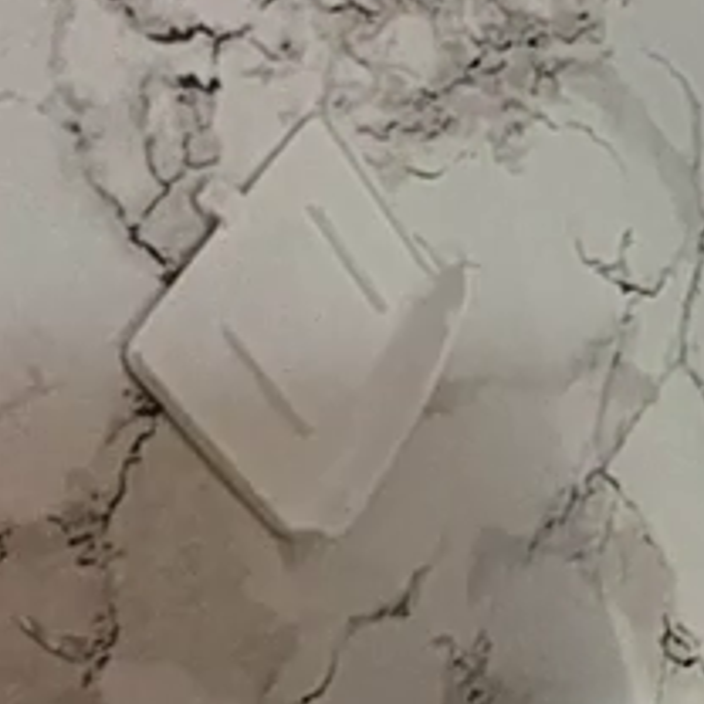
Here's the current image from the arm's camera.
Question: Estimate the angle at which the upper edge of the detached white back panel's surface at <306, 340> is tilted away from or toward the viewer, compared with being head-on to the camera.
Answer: Away by 14°

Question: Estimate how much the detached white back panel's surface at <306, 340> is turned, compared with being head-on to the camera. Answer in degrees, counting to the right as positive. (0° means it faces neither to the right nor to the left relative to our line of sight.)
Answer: 43

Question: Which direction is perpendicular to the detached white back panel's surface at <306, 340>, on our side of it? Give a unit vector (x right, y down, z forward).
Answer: (0.69, -0.17, -0.70)

